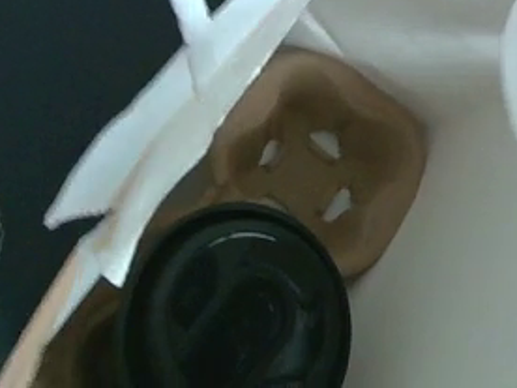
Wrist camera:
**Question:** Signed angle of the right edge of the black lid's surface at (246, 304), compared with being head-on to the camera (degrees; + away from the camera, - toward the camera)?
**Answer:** 11

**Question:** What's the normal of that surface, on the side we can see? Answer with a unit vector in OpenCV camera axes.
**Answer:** x=0.21, y=-0.22, z=-0.95

